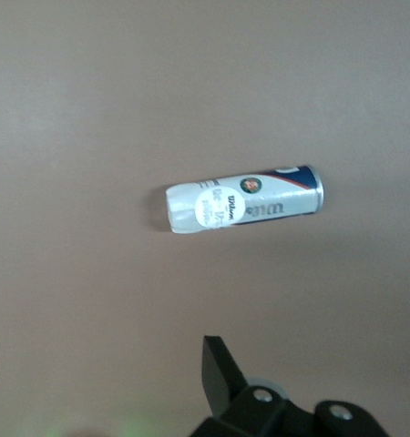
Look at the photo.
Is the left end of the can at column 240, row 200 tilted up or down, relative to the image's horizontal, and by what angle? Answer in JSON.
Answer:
{"direction": "down", "degrees": 9}
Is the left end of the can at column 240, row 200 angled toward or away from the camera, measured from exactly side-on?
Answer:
Toward
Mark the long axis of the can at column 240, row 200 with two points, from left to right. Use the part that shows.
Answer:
column 167, row 211 and column 322, row 188
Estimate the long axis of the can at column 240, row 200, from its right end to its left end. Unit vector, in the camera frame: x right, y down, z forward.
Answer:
(-0.98, 0.15, -0.16)
